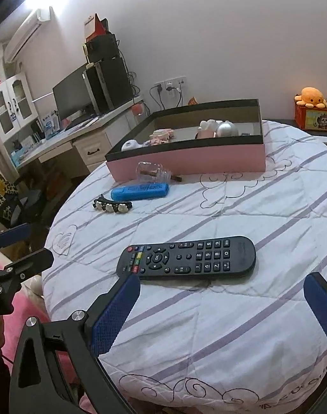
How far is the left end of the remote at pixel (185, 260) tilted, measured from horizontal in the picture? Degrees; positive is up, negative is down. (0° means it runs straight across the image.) -4
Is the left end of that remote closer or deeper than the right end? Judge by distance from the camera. deeper
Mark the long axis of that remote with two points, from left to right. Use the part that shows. (116, 263) and (255, 253)
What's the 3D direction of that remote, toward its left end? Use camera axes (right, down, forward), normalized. [-0.91, 0.14, 0.40]
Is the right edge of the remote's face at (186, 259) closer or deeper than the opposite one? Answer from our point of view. closer
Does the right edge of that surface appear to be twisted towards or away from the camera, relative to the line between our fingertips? towards
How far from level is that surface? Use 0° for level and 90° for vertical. 3°
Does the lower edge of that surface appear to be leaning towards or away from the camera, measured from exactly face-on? towards
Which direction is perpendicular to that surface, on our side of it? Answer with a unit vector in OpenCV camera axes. [-0.38, -0.72, -0.58]
